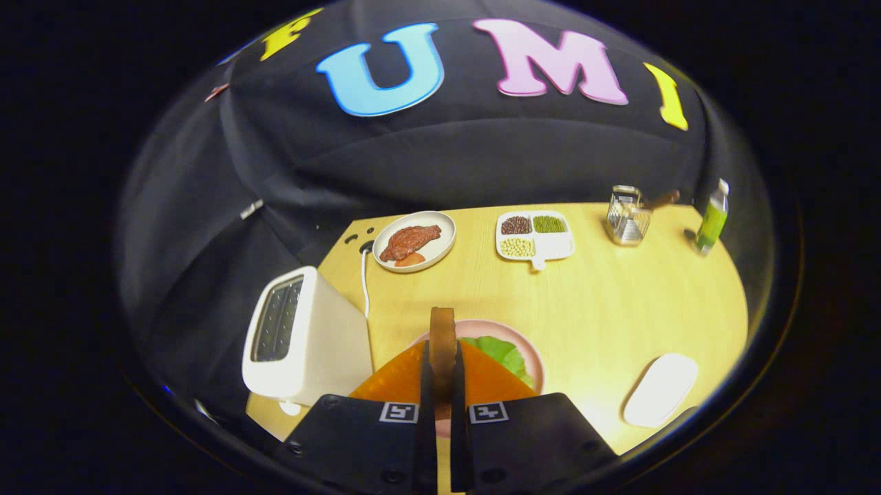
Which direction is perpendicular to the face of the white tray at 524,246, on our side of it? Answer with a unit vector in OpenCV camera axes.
x=-0.28, y=-0.70, z=-0.66
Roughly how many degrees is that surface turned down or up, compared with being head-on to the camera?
Up by 45 degrees.
